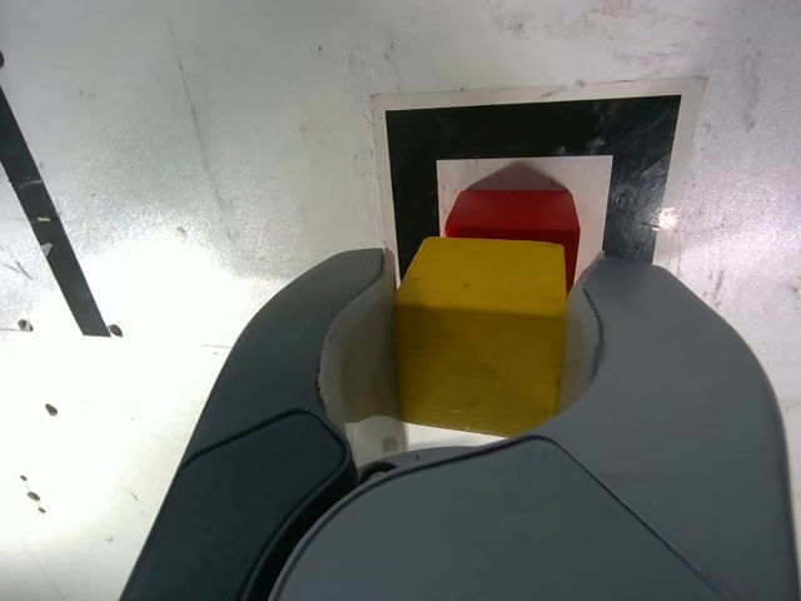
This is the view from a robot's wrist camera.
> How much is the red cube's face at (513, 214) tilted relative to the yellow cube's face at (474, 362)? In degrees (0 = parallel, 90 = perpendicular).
83°
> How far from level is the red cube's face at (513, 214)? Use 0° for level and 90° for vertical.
90°
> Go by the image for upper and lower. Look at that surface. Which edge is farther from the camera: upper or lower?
The upper edge
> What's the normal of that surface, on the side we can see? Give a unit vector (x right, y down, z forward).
(-0.06, -0.88, -0.48)
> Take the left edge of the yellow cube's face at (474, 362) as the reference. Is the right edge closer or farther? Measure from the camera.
Closer
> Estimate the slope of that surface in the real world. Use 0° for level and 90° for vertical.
7°
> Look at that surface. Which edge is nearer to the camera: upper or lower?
The upper edge
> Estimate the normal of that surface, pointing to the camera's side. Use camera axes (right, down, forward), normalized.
(-0.27, 0.37, -0.89)
